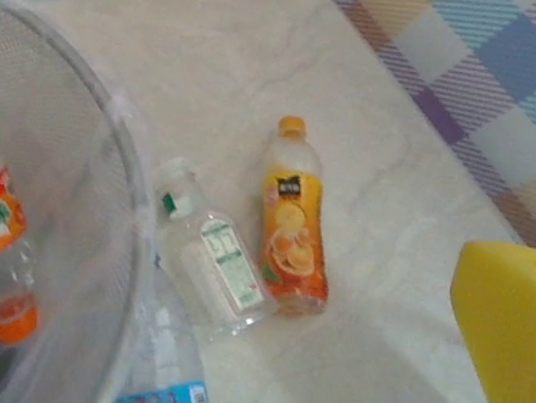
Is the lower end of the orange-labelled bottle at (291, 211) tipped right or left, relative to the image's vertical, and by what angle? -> 2 degrees right
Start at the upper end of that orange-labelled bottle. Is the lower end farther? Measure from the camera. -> Nope
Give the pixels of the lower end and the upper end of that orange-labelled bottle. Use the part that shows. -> (295, 313) and (287, 117)
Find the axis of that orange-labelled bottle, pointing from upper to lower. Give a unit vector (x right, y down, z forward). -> x=-0.01, y=0.86, z=-0.51
